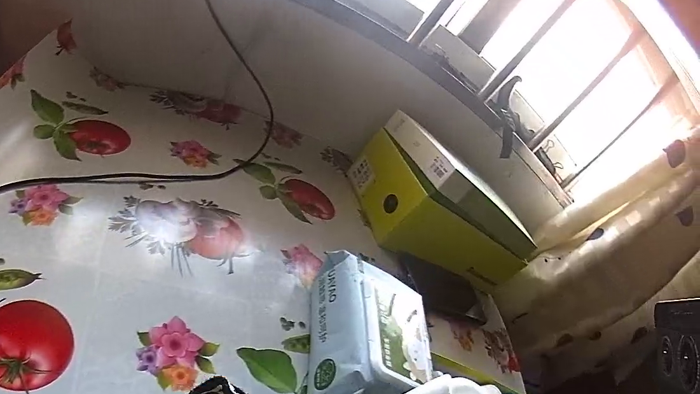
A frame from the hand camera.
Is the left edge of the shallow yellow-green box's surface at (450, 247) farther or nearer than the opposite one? nearer
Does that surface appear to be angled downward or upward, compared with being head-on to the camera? down
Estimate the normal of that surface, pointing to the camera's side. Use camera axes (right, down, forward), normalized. [0.26, 0.66, -0.70]
